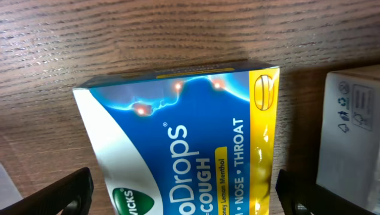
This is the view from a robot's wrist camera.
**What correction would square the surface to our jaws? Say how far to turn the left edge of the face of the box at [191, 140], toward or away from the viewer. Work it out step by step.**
Normal (right, down, forward): [0.04, 0.33, -0.94]
Line between the fingertips: [1.00, 0.01, 0.00]
Result: Turn it away from the viewer by 3 degrees

